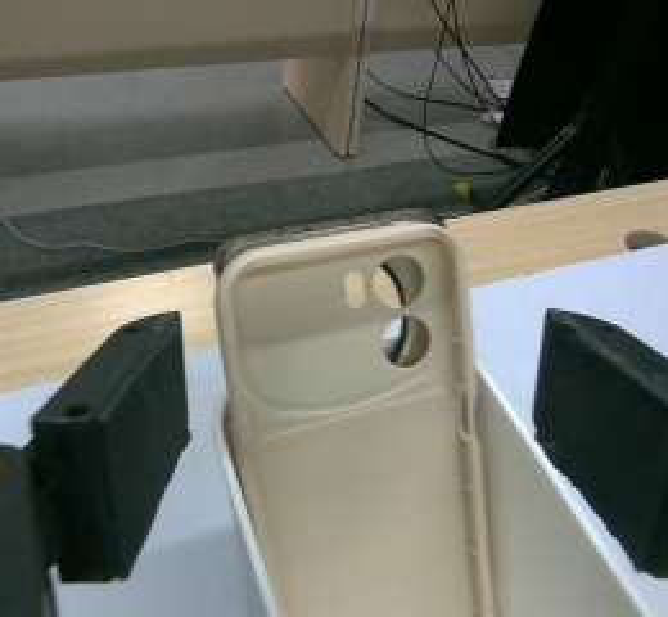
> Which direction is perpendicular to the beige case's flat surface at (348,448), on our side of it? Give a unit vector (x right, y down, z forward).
(0.34, 0.11, -0.93)
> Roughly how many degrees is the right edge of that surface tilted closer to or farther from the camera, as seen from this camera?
23 deg farther from the camera
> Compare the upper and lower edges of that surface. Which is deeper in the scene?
the lower edge
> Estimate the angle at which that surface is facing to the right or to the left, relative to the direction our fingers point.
19 deg to the right
